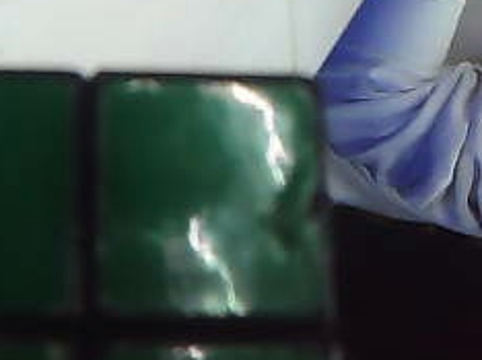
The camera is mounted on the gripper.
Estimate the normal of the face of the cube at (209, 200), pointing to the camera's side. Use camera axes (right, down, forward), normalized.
x=0.26, y=0.04, z=-0.96

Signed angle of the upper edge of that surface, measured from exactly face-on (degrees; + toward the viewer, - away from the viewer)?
3

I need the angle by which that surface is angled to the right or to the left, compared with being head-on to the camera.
13 degrees right

